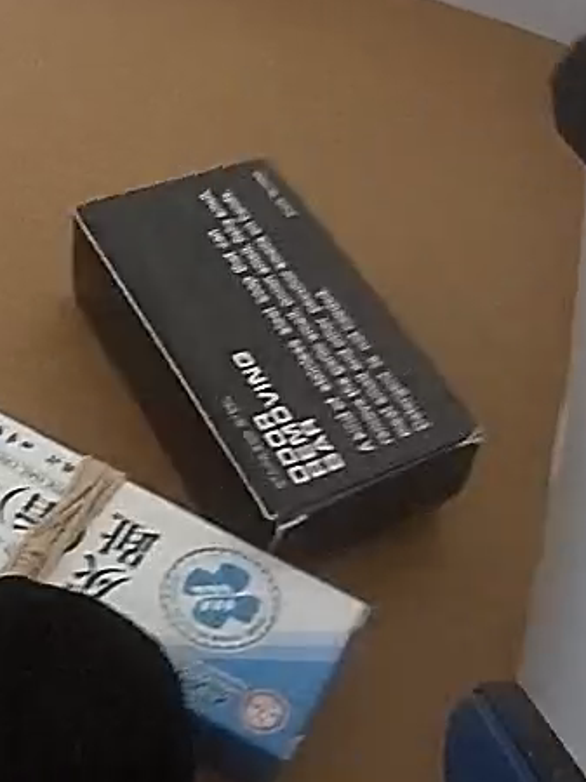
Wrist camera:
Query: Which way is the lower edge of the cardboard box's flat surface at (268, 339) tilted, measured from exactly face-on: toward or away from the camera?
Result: toward the camera
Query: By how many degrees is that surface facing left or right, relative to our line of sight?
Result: right by 10 degrees
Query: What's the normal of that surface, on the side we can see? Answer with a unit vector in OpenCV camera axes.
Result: x=0.16, y=-0.56, z=-0.82
